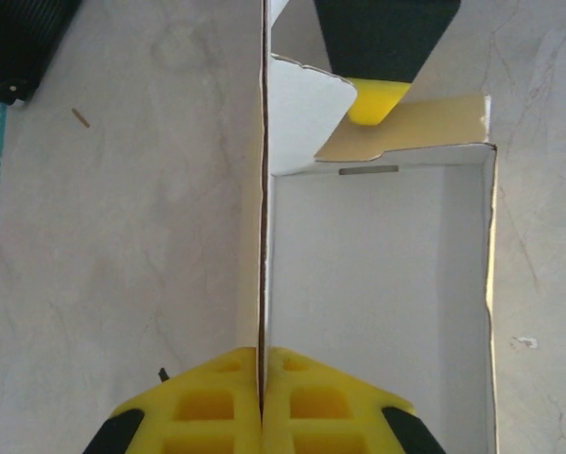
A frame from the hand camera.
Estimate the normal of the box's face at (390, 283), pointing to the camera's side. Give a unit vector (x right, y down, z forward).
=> (-0.33, -0.12, -0.94)
